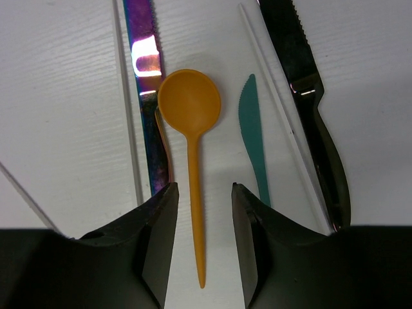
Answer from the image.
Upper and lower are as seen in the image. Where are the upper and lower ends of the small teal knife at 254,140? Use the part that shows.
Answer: 242,76 and 265,205
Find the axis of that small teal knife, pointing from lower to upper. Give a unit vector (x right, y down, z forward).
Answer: [-0.21, -0.95, -0.25]
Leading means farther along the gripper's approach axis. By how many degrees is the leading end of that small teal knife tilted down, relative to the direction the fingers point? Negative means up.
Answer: -56
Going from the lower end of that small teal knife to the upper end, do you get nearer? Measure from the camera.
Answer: yep
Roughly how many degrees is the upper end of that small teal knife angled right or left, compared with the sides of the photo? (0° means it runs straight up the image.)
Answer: 10° left
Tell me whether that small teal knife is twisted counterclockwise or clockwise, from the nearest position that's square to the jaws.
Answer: counterclockwise
